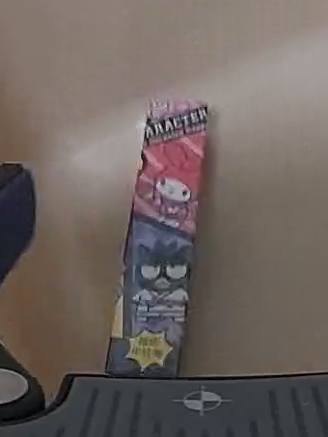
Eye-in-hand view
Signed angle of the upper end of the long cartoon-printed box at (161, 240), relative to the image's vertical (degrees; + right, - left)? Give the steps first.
Ends: upper (177, 101); lower (145, 378)
Result: 7
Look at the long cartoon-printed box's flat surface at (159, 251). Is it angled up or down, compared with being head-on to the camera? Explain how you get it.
Normal (right, down, forward): [-0.11, -0.48, -0.87]
Result: up
